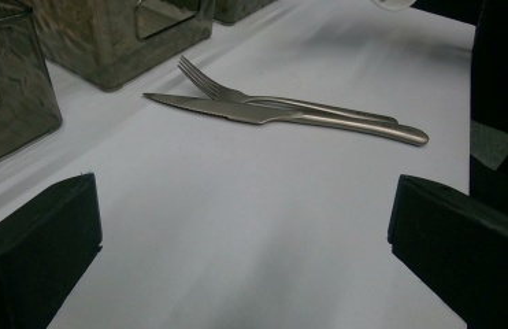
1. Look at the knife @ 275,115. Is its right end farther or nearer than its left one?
farther
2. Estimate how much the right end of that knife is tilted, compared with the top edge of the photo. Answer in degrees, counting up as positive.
-7
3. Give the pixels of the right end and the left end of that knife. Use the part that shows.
429,134 and 143,99
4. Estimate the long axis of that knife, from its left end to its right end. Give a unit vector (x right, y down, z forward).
x=0.98, y=0.12, z=0.14
